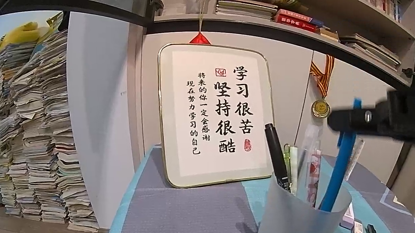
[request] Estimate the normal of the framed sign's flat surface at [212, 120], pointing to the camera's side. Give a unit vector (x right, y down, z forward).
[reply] (0.29, -0.21, -0.93)
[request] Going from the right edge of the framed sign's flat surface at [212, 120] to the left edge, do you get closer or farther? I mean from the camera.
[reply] closer
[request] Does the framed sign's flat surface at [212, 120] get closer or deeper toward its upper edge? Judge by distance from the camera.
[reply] deeper
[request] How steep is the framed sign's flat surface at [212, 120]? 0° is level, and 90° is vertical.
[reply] 64 degrees
